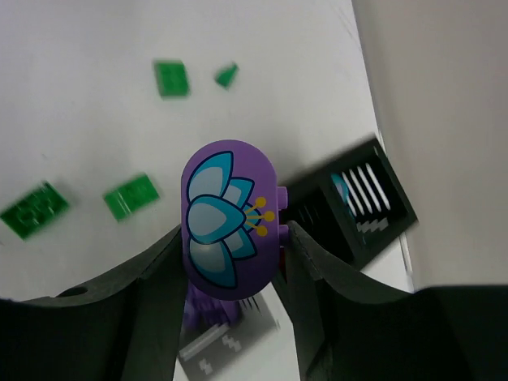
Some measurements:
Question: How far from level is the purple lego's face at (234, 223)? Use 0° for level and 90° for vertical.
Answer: 22°.

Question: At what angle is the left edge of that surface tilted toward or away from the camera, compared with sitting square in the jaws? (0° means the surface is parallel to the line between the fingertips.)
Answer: 7° toward.

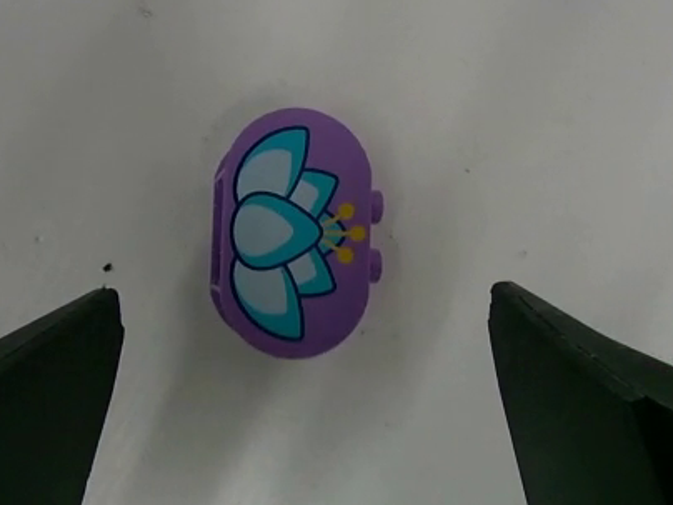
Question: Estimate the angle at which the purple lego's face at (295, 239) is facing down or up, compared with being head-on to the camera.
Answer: 2° up.

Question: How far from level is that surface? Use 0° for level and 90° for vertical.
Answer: 0°.

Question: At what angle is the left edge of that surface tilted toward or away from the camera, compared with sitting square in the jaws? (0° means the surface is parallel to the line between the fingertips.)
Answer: 15° toward.

